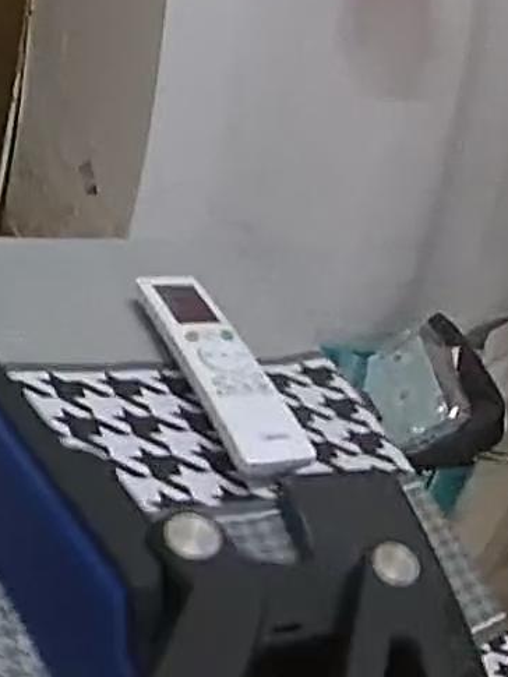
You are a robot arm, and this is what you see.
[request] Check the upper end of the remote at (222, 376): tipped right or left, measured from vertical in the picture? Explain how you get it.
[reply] Ends: upper (156, 265); lower (282, 489)
Result: Left
